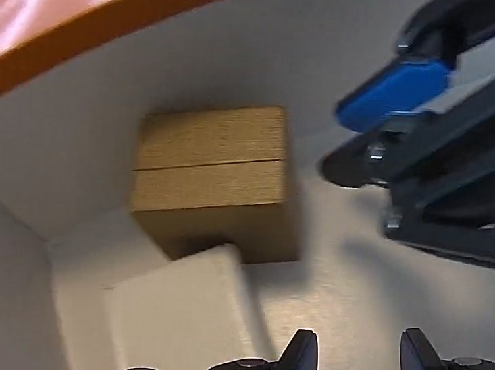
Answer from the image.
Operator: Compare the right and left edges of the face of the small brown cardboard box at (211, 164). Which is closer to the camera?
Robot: The right edge
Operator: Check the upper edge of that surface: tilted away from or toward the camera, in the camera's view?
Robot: Away from the camera
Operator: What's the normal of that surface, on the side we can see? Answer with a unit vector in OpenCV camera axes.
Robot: x=-0.19, y=-0.47, z=-0.86
